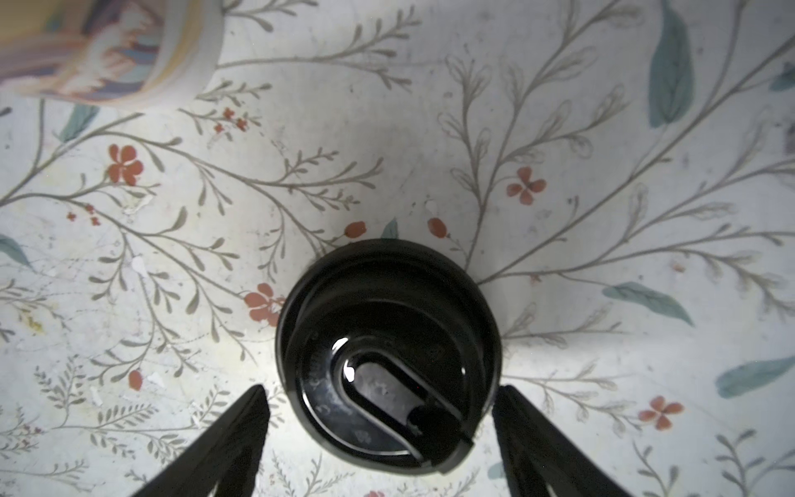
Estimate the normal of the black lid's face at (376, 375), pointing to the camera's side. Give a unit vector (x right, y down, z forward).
x=-0.06, y=0.19, z=-0.98
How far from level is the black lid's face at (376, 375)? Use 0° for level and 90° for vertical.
3°.
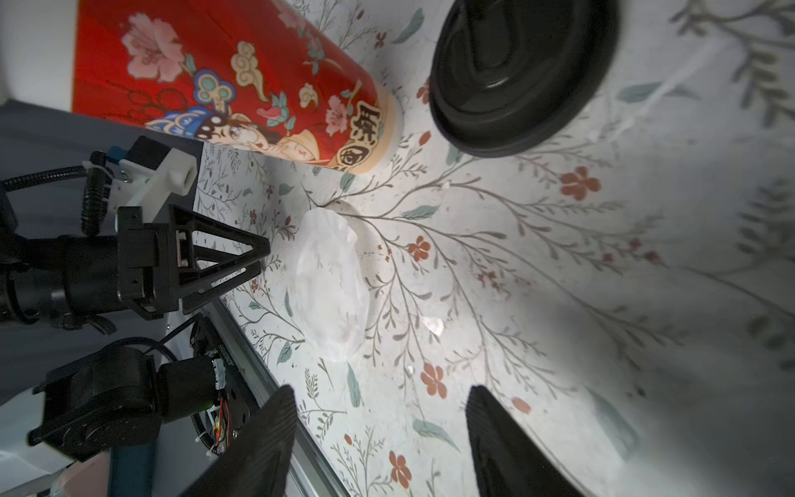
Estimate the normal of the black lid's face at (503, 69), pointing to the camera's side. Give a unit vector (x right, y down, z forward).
x=-0.63, y=-0.03, z=-0.77
